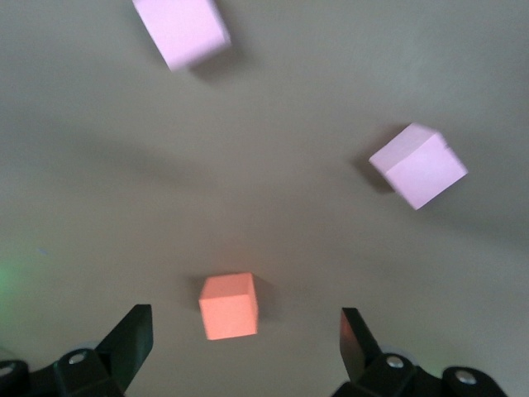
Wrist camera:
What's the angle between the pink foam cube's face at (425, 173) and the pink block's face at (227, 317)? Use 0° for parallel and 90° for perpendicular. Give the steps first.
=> Normal (right, down, forward): x=-0.02, y=0.34, z=-0.94
Other normal: x=0.00, y=0.24, z=-0.97
Result: 6°
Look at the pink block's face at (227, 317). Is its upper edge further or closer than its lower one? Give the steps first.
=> Normal (right, down, forward): x=0.00, y=0.24, z=-0.97
Result: closer
